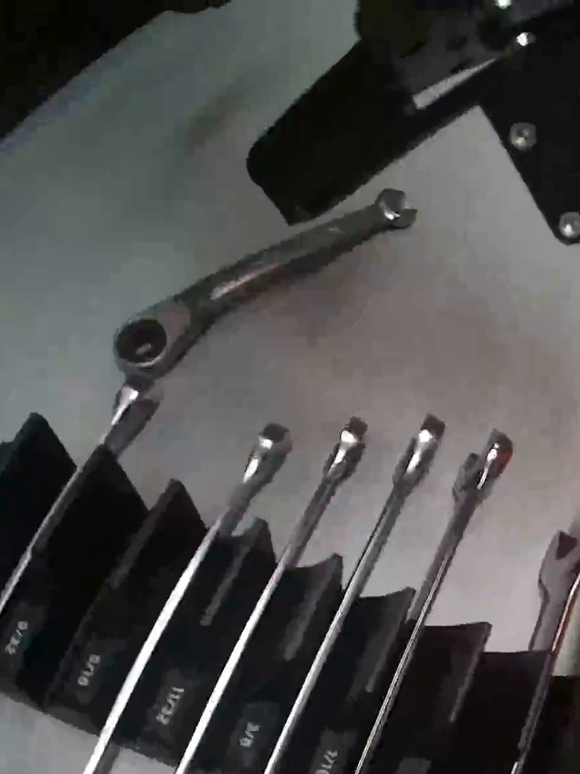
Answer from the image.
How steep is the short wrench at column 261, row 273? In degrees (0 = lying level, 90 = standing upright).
3 deg
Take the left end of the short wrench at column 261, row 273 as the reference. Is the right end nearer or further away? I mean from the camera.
Further away
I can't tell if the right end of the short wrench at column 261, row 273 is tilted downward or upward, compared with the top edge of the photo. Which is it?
Up
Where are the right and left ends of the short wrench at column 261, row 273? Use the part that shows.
column 410, row 200 and column 114, row 360
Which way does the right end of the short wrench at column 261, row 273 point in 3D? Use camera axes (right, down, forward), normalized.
(0.72, -0.51, 0.47)
